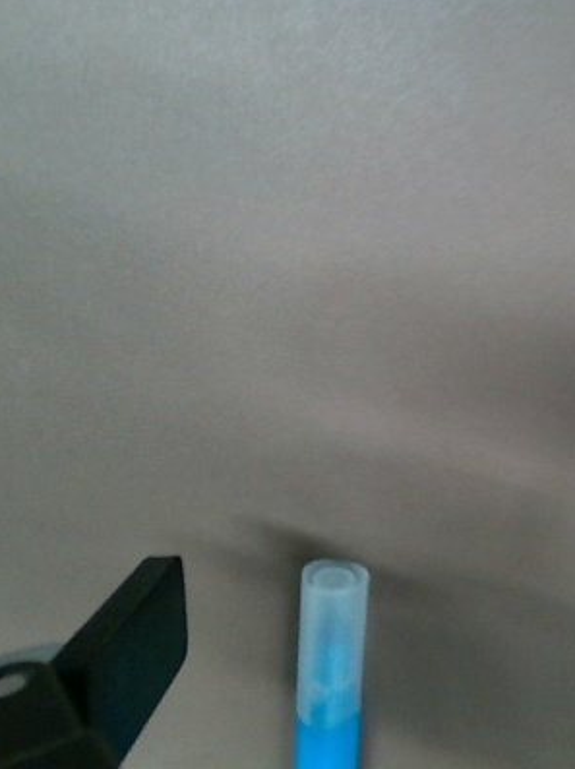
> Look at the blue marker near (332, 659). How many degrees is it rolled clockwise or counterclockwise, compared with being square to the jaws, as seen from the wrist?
6° CW.
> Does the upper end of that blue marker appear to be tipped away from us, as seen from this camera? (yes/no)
No.
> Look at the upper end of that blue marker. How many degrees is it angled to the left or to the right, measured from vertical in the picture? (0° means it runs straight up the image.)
5° right.
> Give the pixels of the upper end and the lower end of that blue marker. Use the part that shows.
(340, 561) and (322, 768)
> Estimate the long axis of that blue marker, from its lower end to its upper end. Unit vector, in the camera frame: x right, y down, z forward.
[0.07, -0.98, -0.19]
